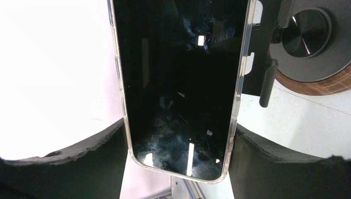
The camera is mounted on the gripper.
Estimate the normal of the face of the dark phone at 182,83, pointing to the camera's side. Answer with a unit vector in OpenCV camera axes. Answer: x=-0.29, y=0.37, z=-0.88
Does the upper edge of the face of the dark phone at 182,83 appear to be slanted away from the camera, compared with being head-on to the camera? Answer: No
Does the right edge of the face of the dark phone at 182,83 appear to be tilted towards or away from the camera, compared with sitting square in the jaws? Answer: Towards the camera
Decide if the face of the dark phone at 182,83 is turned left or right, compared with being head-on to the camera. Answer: Left
